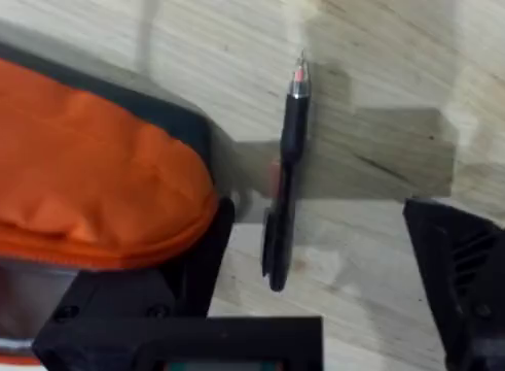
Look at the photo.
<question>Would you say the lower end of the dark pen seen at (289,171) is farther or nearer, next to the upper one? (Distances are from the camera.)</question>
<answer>Farther.</answer>
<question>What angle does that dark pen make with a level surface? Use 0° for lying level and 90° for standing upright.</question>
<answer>1°.</answer>
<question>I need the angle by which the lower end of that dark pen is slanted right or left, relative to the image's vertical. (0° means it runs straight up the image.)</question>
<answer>Left by 8°.</answer>
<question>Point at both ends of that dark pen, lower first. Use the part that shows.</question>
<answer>(271,290) and (306,51)</answer>
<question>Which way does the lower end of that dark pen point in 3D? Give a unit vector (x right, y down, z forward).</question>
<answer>[-0.08, 0.86, 0.51]</answer>
